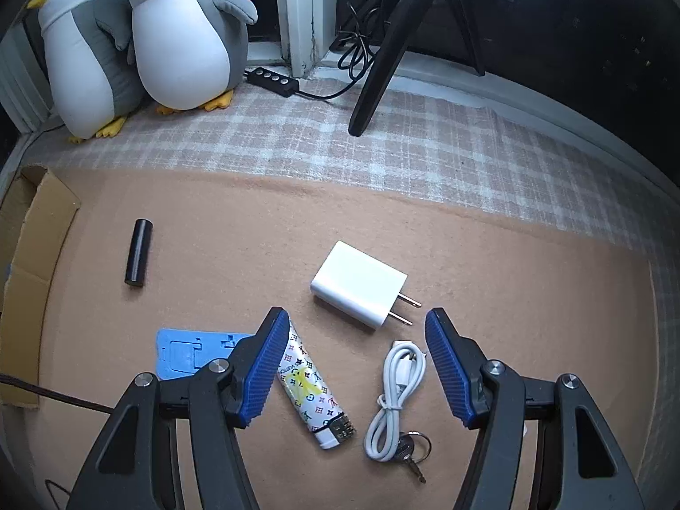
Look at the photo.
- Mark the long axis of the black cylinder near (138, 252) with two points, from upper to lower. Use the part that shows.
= (145, 219) and (133, 286)
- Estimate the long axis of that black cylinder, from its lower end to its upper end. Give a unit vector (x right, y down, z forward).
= x=-0.12, y=-0.92, z=0.38
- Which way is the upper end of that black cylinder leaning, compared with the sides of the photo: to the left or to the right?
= right
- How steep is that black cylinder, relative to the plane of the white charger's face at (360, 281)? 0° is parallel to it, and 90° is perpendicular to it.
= 2 degrees
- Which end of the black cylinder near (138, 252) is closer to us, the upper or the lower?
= lower
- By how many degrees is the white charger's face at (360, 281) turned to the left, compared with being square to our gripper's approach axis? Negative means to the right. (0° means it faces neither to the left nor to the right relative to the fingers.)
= 0
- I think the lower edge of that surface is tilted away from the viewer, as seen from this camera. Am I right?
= no
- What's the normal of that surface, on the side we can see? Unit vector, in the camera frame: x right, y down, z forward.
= x=-0.05, y=-0.35, z=-0.94
